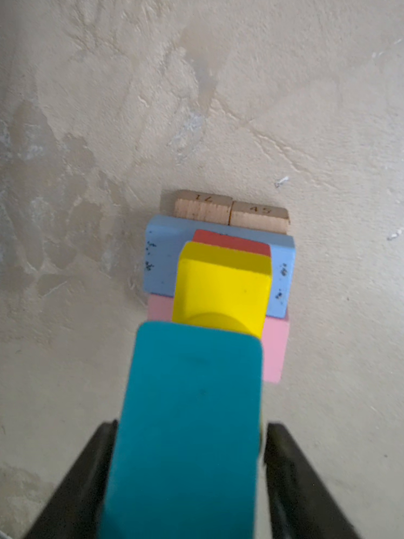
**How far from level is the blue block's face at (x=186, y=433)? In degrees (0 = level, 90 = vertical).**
49 deg.

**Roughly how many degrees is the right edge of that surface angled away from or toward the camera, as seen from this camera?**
0 deg.

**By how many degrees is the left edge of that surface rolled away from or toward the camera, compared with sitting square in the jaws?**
0 deg.

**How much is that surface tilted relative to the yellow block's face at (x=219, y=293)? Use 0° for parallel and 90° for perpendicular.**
46 deg.

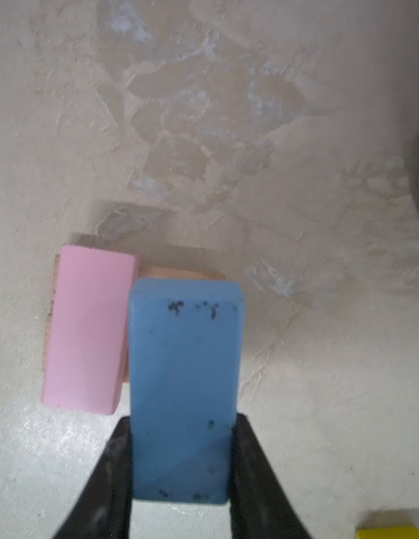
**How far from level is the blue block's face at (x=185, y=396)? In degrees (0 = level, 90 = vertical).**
11 deg.

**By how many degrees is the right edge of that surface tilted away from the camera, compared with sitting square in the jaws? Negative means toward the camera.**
-1

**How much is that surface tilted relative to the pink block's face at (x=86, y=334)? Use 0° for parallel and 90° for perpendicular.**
11 deg.

